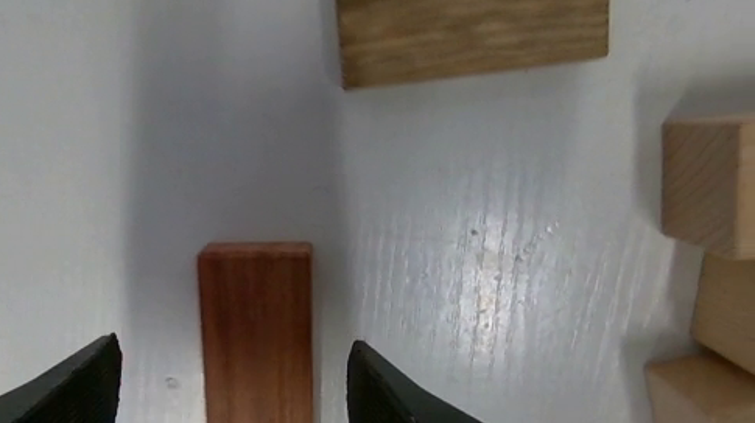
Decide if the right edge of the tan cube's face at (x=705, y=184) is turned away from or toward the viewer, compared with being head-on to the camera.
toward the viewer
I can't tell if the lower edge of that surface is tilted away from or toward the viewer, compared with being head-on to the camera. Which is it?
away from the viewer
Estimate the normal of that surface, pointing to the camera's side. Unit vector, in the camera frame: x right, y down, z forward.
(-0.99, 0.12, -0.08)
